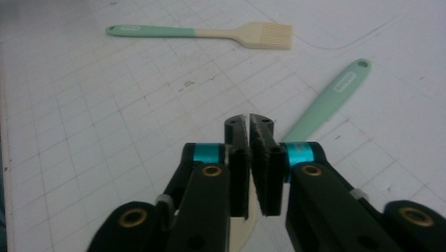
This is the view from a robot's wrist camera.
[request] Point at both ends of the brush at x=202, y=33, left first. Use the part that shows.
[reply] x=106, y=31 and x=292, y=35
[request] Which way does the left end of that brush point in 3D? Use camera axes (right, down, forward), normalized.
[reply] x=-0.97, y=-0.12, z=0.22
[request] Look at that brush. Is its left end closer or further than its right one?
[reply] Further.
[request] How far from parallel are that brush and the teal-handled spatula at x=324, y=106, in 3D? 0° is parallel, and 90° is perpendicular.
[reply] 56°.
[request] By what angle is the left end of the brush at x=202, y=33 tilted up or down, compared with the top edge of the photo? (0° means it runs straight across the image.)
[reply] Up by 1°.
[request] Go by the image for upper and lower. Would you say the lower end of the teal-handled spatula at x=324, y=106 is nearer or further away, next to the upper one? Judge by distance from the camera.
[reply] Nearer.
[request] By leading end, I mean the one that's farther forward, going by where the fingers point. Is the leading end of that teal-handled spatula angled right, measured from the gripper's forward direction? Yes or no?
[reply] Yes.
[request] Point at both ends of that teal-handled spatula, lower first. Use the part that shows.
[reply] x=287, y=144 and x=368, y=61
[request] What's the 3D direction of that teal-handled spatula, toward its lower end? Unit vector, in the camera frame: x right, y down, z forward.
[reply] x=-0.72, y=0.65, z=-0.26
